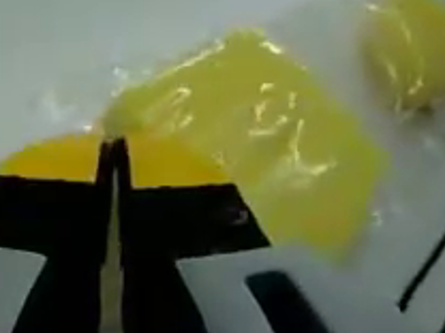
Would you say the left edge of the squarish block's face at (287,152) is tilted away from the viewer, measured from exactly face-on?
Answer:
no
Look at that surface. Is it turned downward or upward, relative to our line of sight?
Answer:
upward
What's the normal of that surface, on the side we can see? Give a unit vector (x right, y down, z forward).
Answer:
[0.51, -0.28, -0.82]
